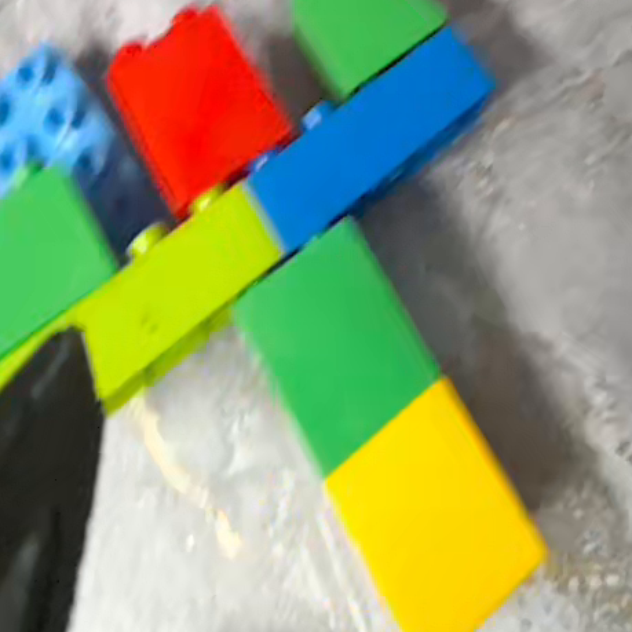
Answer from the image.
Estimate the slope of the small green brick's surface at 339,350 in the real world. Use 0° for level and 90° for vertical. 12 deg
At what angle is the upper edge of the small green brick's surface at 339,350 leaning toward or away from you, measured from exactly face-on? 2 deg away from me
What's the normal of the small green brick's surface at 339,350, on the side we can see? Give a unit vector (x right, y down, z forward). x=-0.01, y=-0.07, z=-1.00
